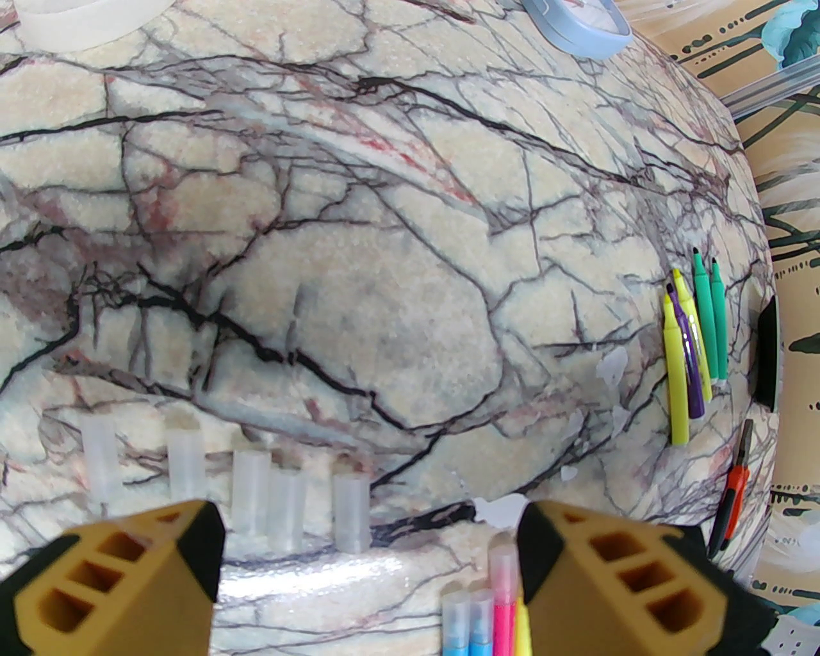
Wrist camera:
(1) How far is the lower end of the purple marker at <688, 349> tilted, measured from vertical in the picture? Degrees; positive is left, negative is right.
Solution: -11
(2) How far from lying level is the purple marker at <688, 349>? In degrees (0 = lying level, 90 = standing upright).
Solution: 1°
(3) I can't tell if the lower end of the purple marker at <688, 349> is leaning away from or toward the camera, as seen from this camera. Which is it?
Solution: away from the camera
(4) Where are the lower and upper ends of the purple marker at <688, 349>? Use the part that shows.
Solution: <699, 417> and <672, 282>
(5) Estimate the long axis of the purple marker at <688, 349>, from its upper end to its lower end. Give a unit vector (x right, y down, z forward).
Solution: x=0.36, y=0.93, z=0.07
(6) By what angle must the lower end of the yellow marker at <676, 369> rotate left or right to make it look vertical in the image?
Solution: turn it 5° left
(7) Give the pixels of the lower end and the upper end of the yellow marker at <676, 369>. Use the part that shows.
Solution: <679, 445> and <666, 294>
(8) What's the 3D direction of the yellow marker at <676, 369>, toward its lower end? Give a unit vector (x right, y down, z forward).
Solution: x=0.19, y=0.98, z=0.00
